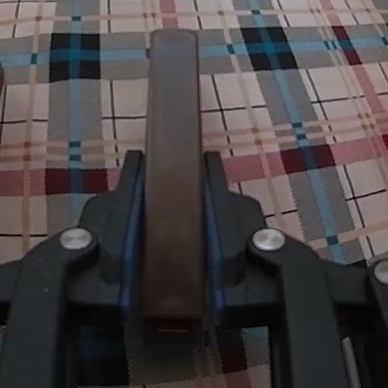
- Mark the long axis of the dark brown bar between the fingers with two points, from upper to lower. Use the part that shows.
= (173, 30) and (174, 333)
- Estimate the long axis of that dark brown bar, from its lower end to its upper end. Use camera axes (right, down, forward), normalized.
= x=-0.02, y=-0.96, z=0.28
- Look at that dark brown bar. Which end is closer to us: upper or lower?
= Lower.
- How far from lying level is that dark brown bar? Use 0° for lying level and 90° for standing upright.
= 3°.
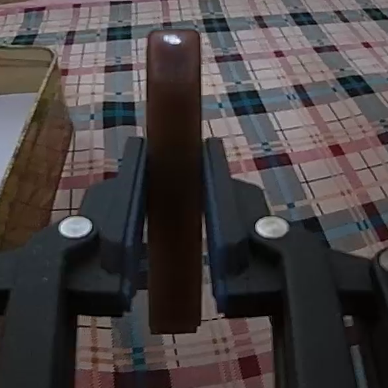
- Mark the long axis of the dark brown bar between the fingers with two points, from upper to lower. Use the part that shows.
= (174, 30) and (174, 333)
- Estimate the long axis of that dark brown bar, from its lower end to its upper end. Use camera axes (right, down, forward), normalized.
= x=0.00, y=-0.98, z=-0.18
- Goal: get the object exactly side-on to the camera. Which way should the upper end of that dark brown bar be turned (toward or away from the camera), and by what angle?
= Turn it away from the camera by 10°.
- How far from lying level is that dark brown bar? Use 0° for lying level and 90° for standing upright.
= 48°.
